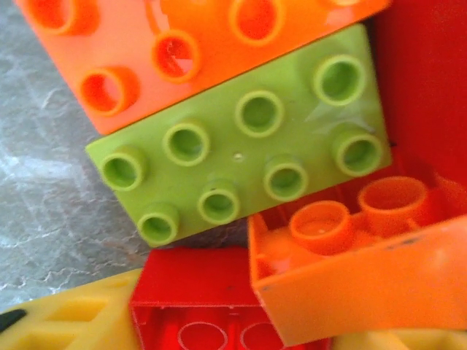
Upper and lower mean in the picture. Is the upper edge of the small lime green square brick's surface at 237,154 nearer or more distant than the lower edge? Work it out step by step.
Normal (right, down, forward): (-0.02, 0.40, -0.91)
Result: nearer

